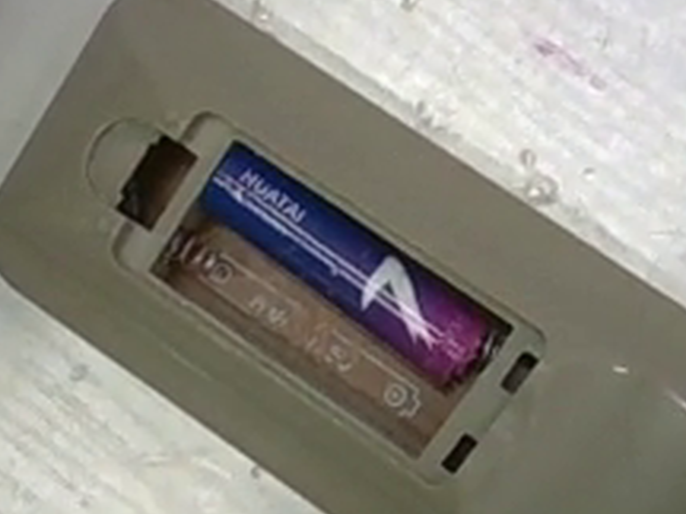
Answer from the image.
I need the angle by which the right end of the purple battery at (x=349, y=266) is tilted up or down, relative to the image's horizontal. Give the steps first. Ends: right (x=484, y=361); left (x=214, y=172)
Result: 35° down.
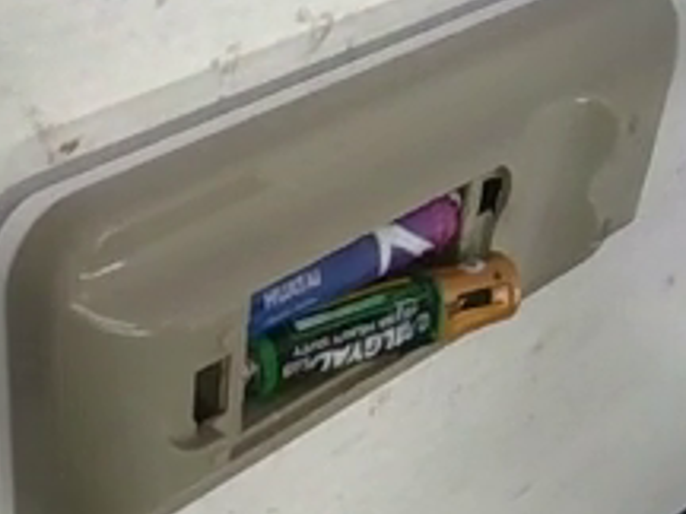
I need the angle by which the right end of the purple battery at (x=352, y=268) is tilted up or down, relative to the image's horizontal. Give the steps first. Ends: right (x=465, y=216); left (x=243, y=318)
Result: 25° up.
